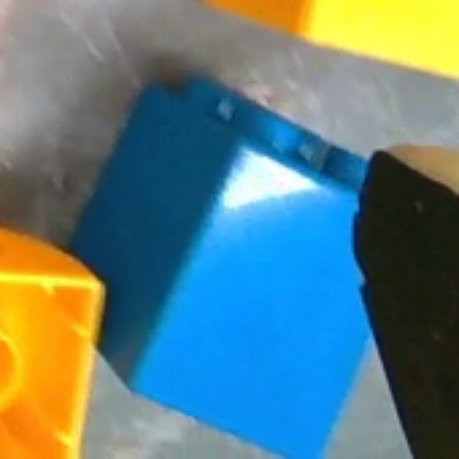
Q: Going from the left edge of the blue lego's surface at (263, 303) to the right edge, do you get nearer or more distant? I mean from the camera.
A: More distant
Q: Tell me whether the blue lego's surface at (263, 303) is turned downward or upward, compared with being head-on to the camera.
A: Downward
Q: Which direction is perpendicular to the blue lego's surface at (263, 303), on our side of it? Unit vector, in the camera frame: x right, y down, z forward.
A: (0.42, 0.34, -0.84)
